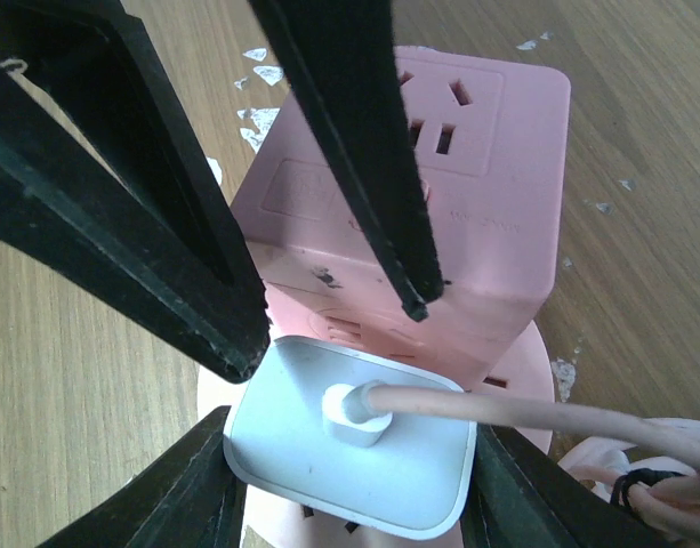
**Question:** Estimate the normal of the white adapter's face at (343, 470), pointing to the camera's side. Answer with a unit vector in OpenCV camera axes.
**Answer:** x=-0.02, y=-0.49, z=-0.87

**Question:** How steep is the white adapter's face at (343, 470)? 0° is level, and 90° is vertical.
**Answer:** 9°

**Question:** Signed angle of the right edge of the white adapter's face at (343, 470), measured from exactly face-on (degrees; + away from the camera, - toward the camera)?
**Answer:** -2

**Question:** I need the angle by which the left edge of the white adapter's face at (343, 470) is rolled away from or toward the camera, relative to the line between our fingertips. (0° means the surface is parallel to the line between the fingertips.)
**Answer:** 1° away

